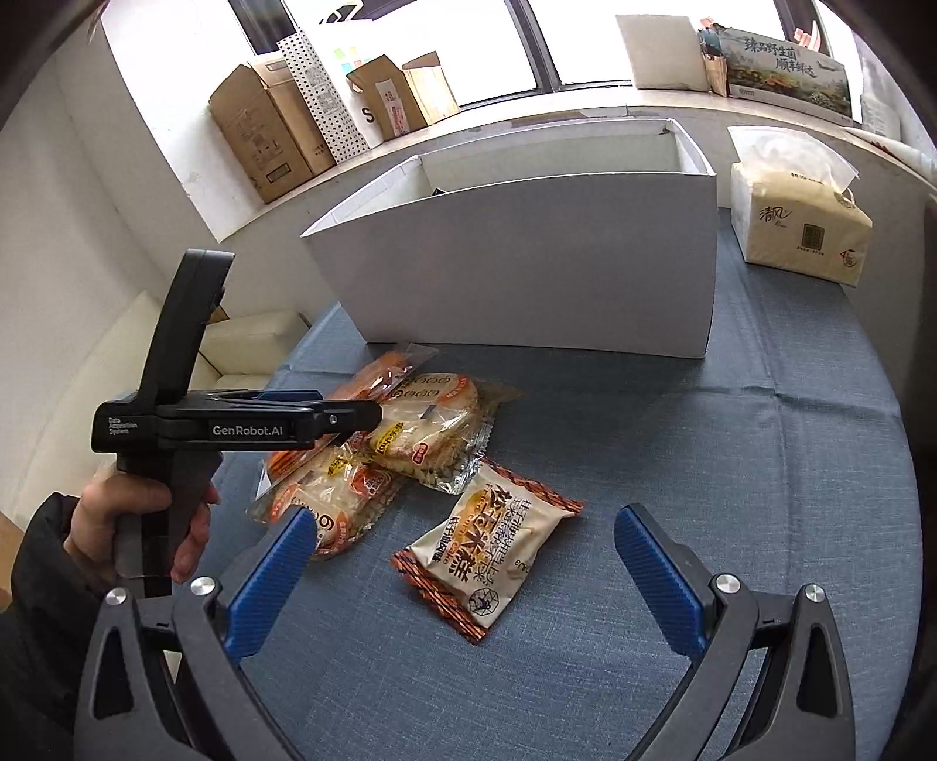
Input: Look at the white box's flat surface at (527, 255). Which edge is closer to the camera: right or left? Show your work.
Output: Normal (right, down, forward): (-0.36, 0.75, -0.56)
Result: The right edge
